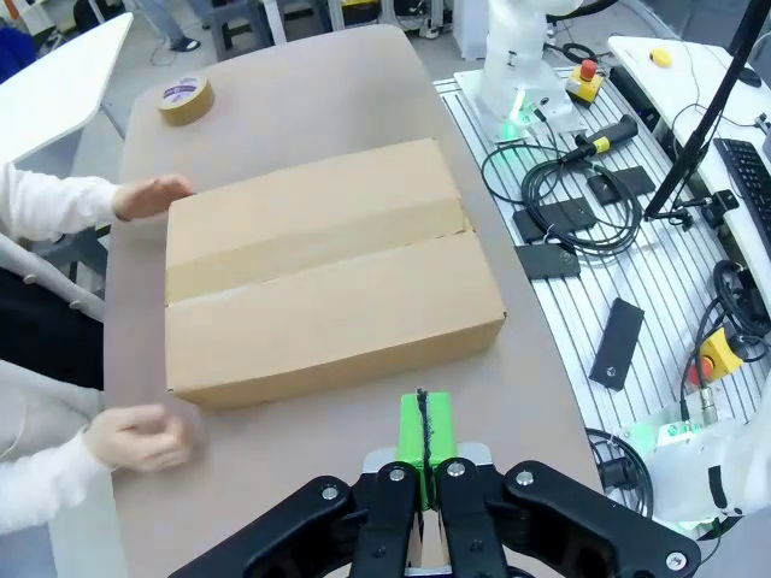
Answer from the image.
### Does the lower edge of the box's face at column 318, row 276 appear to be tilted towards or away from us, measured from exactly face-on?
towards

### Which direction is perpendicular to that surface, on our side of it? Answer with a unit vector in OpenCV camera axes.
[-0.05, -0.41, -0.91]

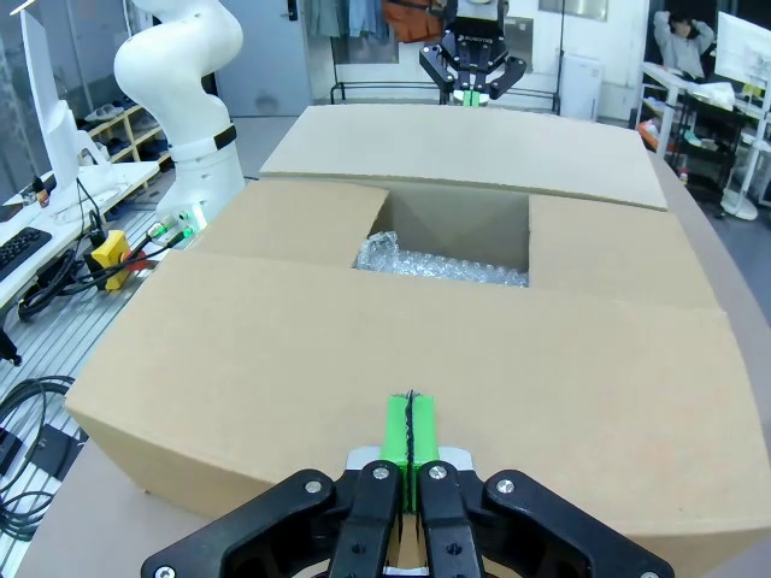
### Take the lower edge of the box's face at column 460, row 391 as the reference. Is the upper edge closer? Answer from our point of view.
no

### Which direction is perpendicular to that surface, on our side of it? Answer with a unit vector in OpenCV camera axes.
[-0.05, -0.73, -0.68]

